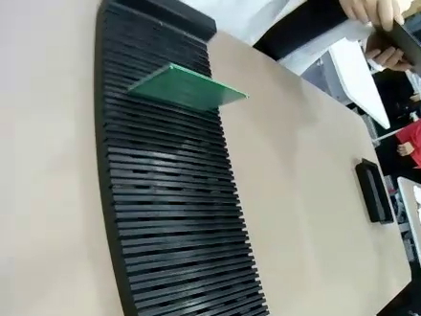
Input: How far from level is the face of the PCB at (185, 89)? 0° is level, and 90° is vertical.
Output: 78 degrees
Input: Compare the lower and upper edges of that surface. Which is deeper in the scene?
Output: lower
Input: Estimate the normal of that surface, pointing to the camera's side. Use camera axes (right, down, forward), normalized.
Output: x=0.07, y=0.98, z=-0.19
